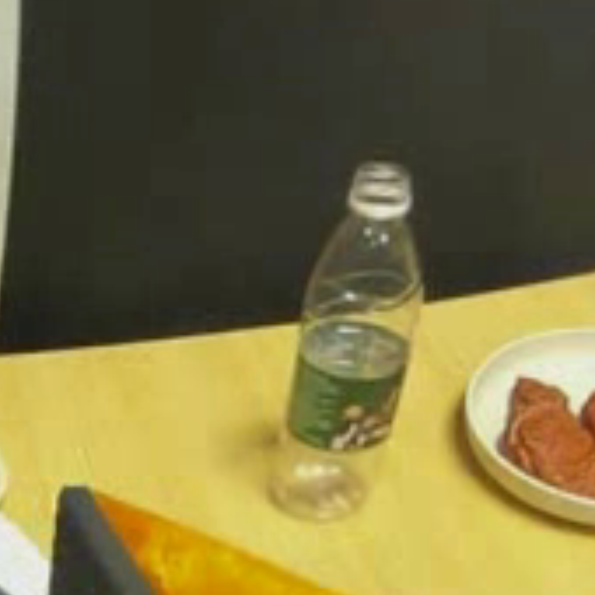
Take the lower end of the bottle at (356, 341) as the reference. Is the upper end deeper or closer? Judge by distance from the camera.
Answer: Closer
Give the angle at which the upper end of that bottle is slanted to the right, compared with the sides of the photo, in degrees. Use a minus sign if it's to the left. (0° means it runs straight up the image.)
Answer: 12
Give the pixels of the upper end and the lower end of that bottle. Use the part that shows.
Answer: (387, 162) and (311, 518)
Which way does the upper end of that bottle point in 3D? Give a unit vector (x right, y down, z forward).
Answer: x=0.12, y=-0.90, z=-0.42
